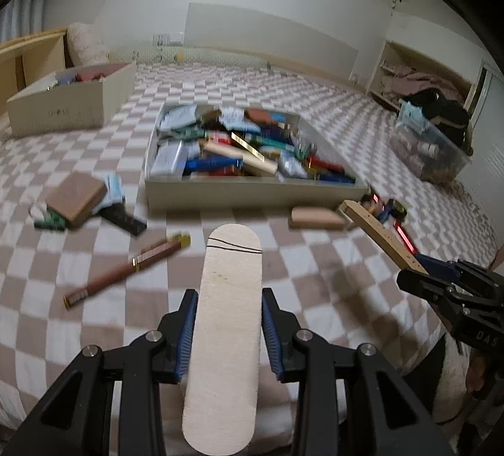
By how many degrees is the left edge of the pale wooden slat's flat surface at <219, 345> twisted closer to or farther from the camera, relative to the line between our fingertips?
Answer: closer to the camera by 2 deg
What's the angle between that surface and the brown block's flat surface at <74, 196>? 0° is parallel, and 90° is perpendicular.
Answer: 9 deg
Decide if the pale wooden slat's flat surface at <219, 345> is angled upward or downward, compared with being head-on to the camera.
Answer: upward
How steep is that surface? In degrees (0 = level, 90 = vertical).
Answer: 7 deg
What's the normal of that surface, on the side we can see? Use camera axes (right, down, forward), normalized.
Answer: (0.13, -0.67, -0.73)
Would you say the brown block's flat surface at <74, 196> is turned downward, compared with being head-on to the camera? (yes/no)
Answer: no
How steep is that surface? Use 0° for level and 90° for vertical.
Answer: 5 deg
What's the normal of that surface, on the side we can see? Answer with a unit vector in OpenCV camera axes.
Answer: (0.20, -0.56, -0.81)
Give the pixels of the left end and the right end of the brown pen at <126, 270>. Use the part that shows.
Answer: <63, 304> and <190, 236>
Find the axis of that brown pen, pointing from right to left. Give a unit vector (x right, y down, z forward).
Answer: (-0.66, 0.38, -0.64)
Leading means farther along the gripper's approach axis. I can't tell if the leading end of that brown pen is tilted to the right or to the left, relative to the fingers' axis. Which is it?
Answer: to the right
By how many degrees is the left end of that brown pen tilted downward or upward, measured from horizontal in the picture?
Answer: downward by 28 deg
